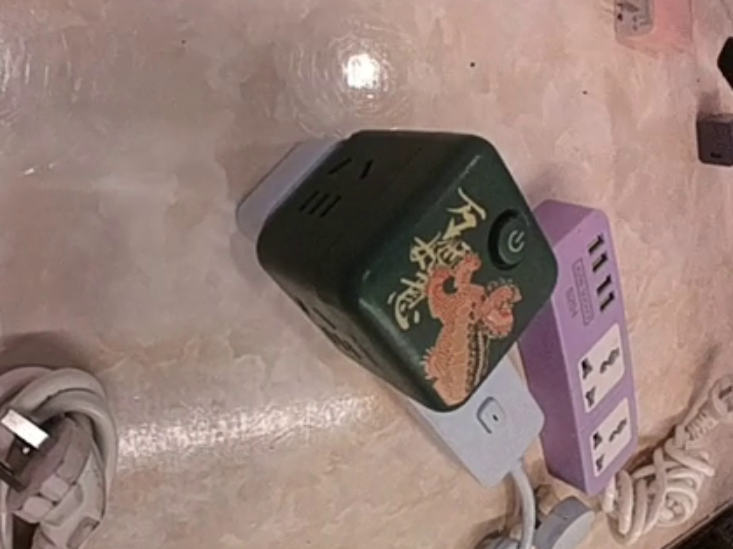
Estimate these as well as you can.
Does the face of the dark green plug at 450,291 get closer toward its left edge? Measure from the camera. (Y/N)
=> Y
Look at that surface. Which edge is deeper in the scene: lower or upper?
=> Lower
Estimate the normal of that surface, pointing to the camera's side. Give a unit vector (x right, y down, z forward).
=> x=0.53, y=0.21, z=-0.83
